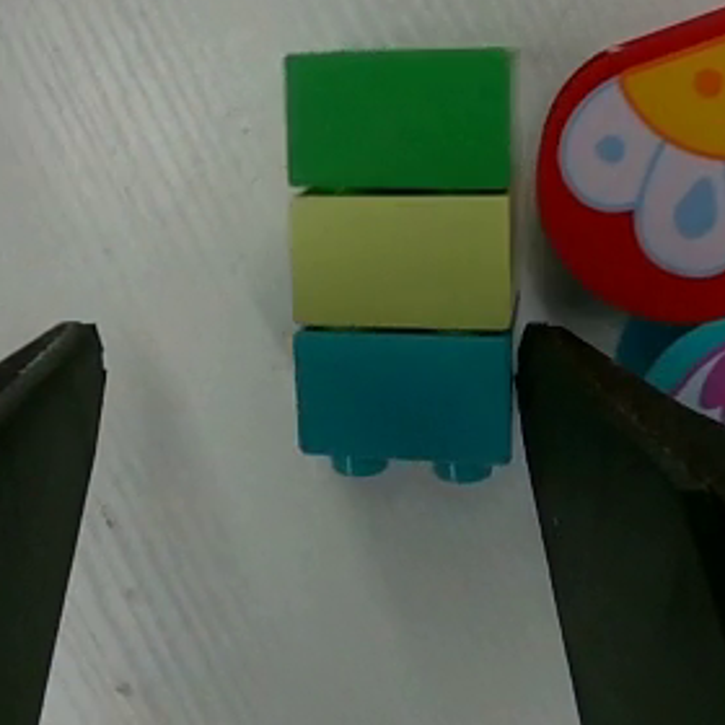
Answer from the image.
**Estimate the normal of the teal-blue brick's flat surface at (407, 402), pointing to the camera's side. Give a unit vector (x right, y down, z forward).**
[-0.20, 0.36, -0.91]

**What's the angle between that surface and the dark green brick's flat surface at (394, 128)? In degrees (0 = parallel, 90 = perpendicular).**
6°

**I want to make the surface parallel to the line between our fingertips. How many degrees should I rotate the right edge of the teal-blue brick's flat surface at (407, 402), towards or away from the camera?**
turn it 13° away from the camera

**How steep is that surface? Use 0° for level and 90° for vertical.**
4°

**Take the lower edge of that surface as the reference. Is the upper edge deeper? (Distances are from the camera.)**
no

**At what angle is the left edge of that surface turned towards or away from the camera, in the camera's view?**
10° away

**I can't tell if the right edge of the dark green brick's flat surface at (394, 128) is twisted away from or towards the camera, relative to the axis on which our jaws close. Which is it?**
towards

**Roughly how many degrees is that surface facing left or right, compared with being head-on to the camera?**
10° left

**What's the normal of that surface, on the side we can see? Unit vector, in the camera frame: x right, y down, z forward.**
[-0.20, 0.26, -0.94]

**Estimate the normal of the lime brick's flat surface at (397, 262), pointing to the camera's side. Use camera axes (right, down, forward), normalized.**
[-0.20, 0.29, -0.94]

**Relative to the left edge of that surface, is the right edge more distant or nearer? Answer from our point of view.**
nearer

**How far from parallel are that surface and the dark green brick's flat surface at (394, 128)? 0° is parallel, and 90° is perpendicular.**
2°

